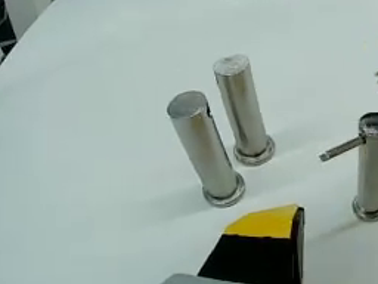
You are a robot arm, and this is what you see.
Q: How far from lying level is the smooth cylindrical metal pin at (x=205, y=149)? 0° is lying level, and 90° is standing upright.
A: 88 deg.
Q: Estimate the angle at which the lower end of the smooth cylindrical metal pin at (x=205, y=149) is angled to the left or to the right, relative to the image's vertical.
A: 25 deg right.
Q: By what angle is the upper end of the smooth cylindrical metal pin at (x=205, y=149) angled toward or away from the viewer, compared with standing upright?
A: 1 deg away.
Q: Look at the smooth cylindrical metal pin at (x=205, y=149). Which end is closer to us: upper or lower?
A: Upper.
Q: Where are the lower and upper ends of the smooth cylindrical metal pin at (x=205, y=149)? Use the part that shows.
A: (x=233, y=203) and (x=181, y=93)
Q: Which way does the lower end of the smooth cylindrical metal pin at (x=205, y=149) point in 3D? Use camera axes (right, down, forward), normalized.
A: (0.34, 0.69, 0.64)
